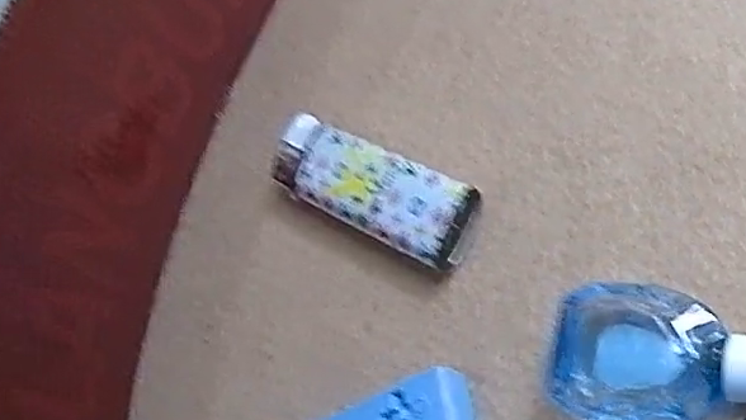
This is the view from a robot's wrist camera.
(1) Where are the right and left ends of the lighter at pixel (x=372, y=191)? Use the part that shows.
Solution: (x=469, y=238) and (x=278, y=141)
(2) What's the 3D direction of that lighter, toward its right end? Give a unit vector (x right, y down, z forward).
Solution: x=0.63, y=0.29, z=-0.72
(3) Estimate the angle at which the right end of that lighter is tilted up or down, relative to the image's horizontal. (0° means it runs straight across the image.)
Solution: Down by 27 degrees
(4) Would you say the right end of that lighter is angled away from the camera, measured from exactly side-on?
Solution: Nope
